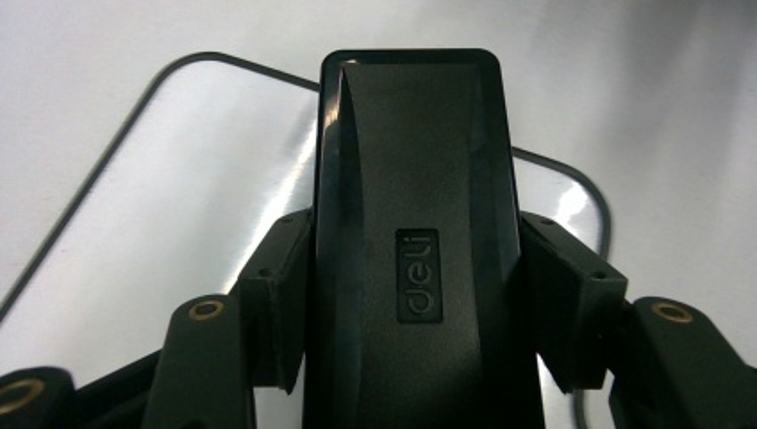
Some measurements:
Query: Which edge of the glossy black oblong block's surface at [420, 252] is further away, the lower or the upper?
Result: The upper edge
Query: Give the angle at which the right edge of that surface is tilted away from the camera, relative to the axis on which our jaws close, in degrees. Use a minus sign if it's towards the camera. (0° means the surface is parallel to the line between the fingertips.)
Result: 0
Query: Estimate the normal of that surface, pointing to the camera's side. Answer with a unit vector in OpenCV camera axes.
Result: (0.01, -0.30, -0.95)
